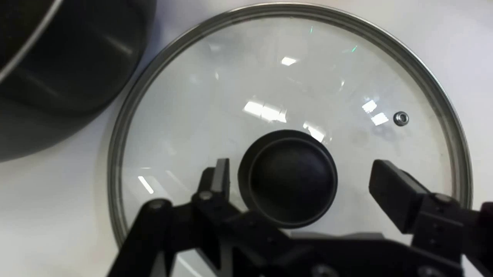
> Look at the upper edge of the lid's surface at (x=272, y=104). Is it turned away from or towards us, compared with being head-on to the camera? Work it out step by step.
Normal (right, down, forward): x=-0.06, y=-0.08, z=-0.99
Result: Away.
